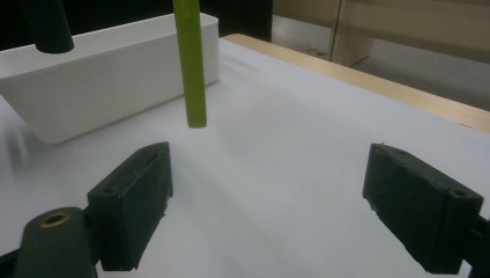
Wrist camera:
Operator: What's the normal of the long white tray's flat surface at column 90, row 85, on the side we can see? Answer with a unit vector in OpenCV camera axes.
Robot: (0.61, 0.50, -0.61)
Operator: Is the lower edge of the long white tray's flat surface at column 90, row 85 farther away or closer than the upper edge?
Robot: Farther away.
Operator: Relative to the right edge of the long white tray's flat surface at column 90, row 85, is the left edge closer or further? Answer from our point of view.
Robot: Closer.
